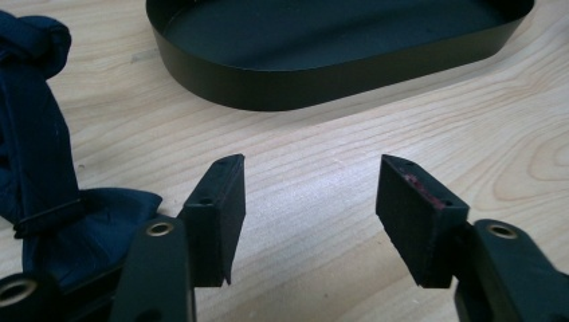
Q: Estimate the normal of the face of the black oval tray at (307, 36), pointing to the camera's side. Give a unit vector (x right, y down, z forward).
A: x=0.07, y=-0.56, z=-0.83
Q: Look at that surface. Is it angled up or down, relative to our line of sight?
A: up
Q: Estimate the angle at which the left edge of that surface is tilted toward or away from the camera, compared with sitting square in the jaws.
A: toward by 4°
